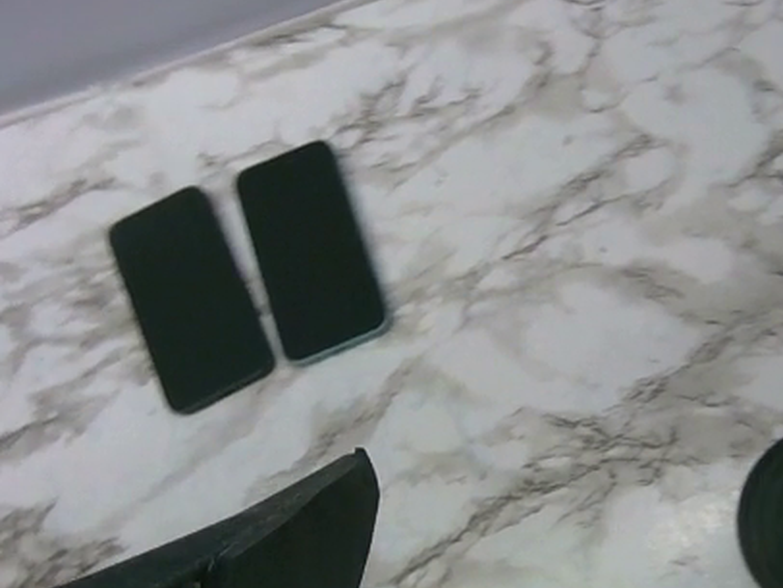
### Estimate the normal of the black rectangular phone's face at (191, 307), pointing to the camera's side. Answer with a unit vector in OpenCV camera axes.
[-0.35, -0.36, -0.86]

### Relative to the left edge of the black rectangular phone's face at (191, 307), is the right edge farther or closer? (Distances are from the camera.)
Closer.

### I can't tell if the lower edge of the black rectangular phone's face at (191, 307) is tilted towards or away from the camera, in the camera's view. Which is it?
Towards the camera.

